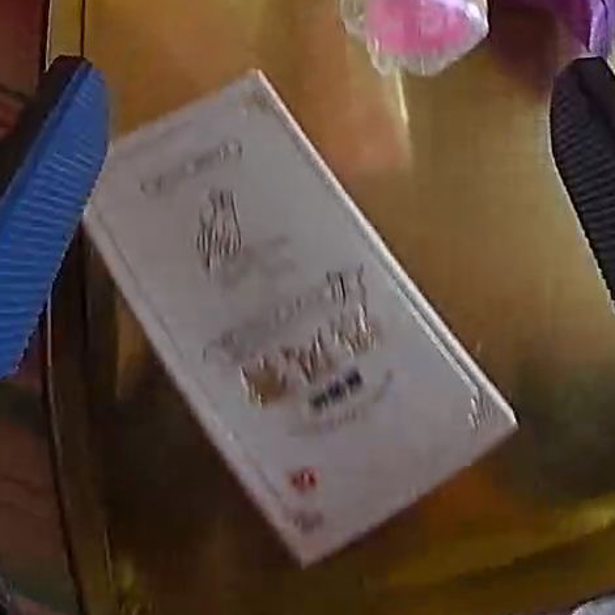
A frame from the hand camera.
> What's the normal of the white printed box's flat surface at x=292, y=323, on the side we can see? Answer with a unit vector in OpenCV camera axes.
x=0.09, y=-0.17, z=-0.98
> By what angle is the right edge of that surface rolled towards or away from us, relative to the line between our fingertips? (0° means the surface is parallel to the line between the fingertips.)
6 degrees away
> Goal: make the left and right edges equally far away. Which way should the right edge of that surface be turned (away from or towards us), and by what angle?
turn it 4 degrees towards us
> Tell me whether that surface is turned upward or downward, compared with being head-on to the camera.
up
